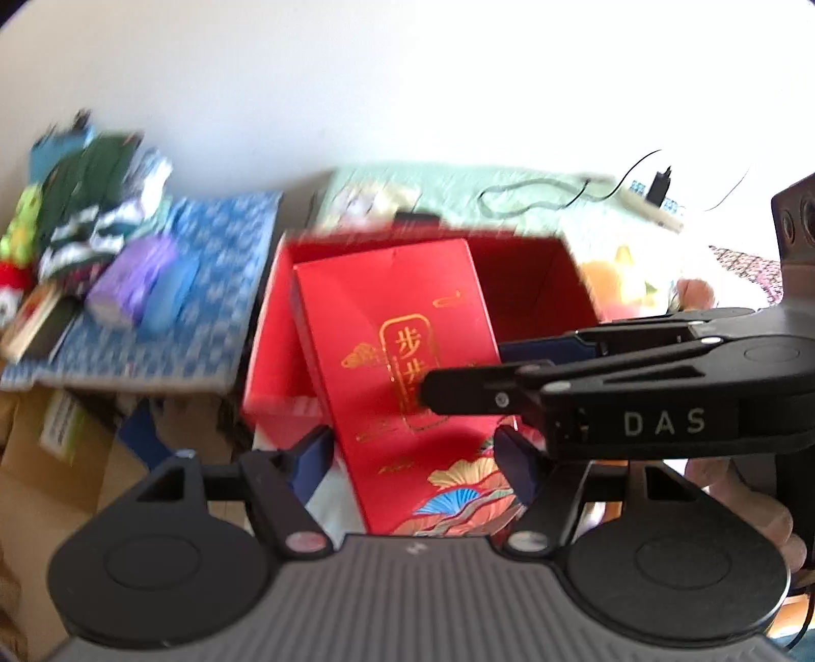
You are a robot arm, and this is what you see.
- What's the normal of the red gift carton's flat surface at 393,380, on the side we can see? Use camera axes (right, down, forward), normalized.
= [0.25, -0.20, -0.95]
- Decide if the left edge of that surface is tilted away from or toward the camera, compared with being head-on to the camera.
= toward
